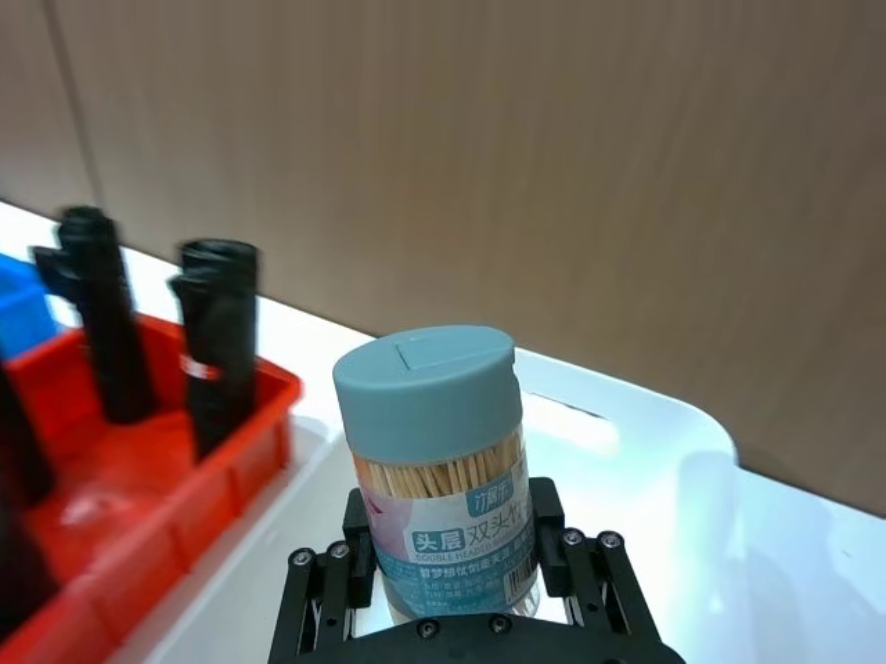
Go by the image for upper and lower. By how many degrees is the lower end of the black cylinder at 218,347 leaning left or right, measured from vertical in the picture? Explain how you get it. Ends: lower 222,456; upper 214,239
Result: 2 degrees right.
